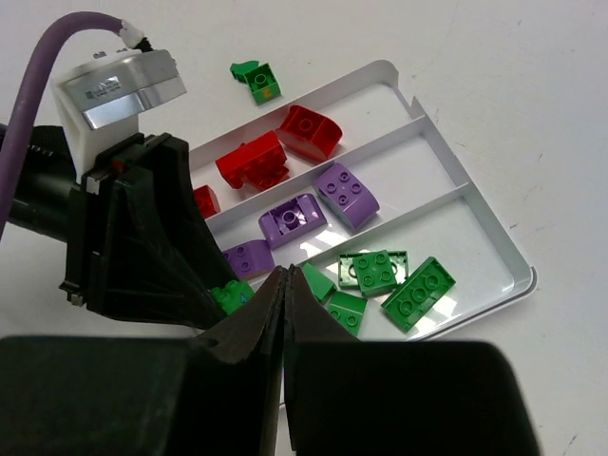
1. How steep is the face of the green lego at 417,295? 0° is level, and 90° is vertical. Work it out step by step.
Normal (right, down, forward): [0.07, -0.02, -1.00]
Up: [-0.16, -0.30, -0.94]
Result: 21 degrees
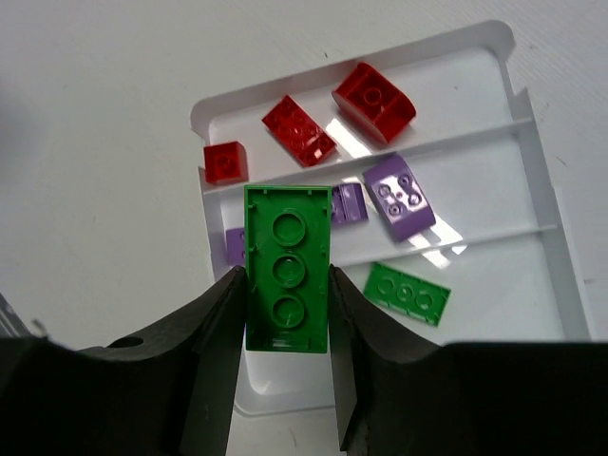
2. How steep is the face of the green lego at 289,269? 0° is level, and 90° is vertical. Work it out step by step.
Normal (right, down, forward): [-0.04, -0.02, -1.00]
Up: [-0.20, -0.06, -0.98]
Result: 10 degrees
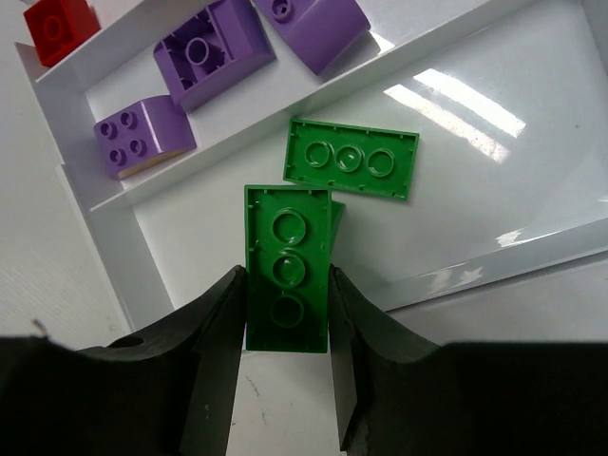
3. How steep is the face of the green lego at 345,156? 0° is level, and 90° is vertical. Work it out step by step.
Normal (right, down, forward): [-0.29, 0.18, -0.94]
Up: [-0.32, 0.19, -0.93]
Result: 2 degrees
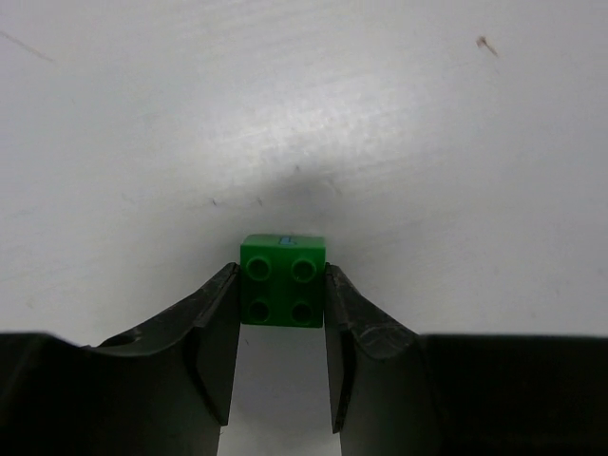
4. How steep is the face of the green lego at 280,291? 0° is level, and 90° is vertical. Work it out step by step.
Normal (right, down, forward): [0.01, 0.16, -0.99]
Up: [0.02, 0.13, -0.99]
Result: 2 degrees
